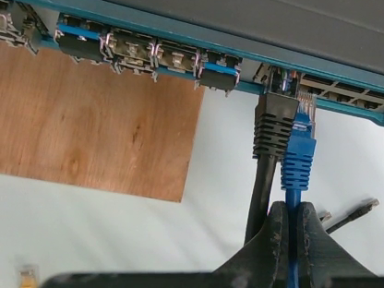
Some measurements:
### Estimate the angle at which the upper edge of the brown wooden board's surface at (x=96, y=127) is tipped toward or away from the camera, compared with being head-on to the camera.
14° away.

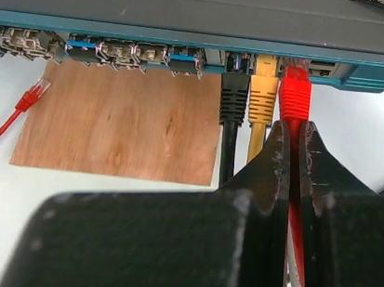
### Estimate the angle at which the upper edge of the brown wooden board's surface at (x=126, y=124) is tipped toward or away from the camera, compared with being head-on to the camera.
15° away.

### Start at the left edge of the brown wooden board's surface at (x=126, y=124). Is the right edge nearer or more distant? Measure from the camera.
Nearer.

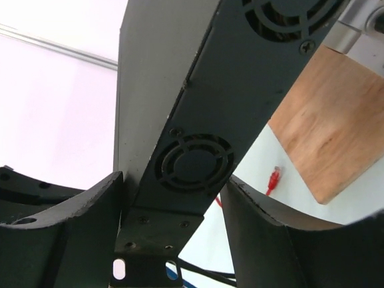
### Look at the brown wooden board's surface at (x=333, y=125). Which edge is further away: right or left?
Left.

